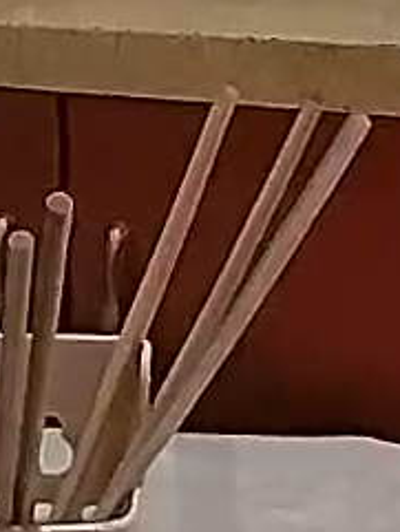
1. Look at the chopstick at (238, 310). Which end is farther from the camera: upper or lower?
The lower end
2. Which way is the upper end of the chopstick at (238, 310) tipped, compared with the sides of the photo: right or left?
Right
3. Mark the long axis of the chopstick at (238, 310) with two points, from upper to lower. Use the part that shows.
(365, 114) and (105, 502)
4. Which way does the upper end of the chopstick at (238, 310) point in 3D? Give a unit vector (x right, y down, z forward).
(0.54, -0.83, -0.15)
